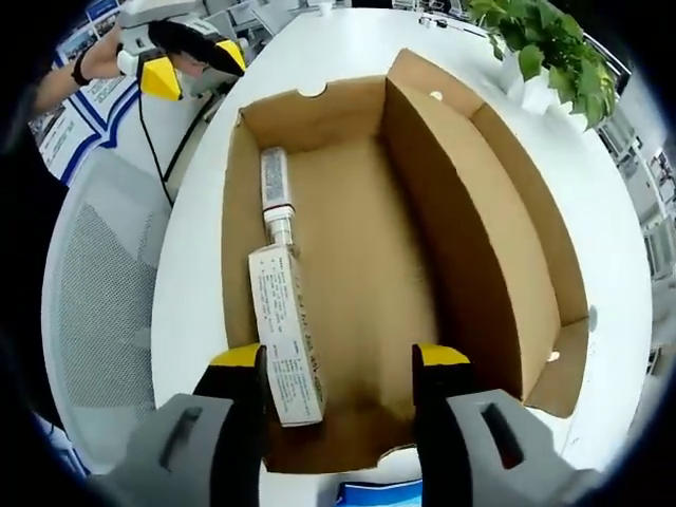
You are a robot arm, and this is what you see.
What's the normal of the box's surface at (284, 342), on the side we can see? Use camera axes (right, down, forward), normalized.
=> [-0.05, -0.32, -0.95]
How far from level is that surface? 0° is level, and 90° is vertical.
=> 3 deg
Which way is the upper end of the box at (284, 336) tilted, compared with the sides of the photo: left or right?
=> left
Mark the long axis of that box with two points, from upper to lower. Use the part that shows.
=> (271, 245) and (305, 425)
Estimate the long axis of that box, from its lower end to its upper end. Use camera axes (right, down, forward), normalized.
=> [-0.21, -0.92, 0.34]
